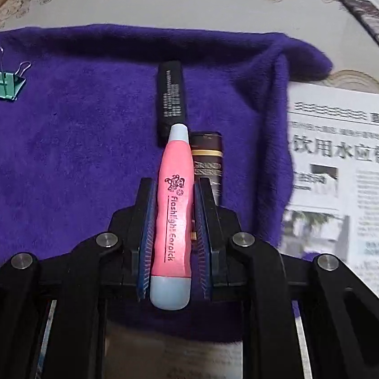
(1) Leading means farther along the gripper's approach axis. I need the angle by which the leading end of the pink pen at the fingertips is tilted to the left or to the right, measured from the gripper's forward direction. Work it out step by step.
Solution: Ends: upper (178, 124); lower (168, 310)
Axis, lower to upper (right, down, forward): [0.02, -0.91, 0.41]
Fingers: [-0.05, -0.50, 0.87]
Result: Right by 3°.
